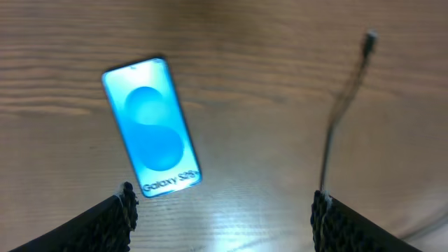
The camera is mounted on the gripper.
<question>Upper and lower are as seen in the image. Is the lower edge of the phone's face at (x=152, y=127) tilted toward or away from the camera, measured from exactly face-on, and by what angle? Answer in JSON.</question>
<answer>{"direction": "away", "degrees": 5}</answer>
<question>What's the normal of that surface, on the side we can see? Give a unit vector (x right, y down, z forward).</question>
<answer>(0.12, 0.09, -0.99)</answer>
